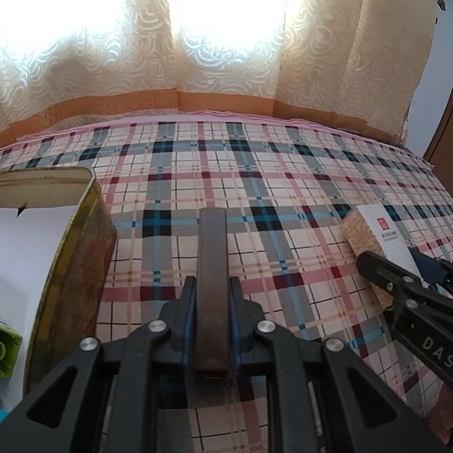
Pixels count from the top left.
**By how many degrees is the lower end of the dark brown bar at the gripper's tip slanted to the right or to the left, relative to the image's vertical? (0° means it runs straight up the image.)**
0 degrees.

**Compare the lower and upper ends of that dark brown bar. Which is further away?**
The upper end.

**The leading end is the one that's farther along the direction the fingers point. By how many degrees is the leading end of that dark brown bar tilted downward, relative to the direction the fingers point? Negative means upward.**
-39

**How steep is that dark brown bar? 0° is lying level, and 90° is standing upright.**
3 degrees.

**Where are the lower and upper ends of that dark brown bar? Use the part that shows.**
x=212, y=379 and x=212, y=208

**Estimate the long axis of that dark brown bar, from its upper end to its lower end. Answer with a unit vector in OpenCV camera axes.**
(0.04, 0.81, -0.58)

